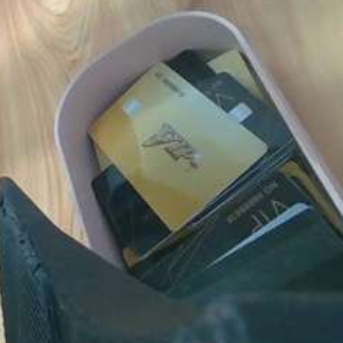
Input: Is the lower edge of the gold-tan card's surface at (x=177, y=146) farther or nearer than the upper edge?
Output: nearer
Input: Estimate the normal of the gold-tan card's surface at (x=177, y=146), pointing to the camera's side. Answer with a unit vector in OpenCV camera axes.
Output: [-0.45, -0.44, -0.78]
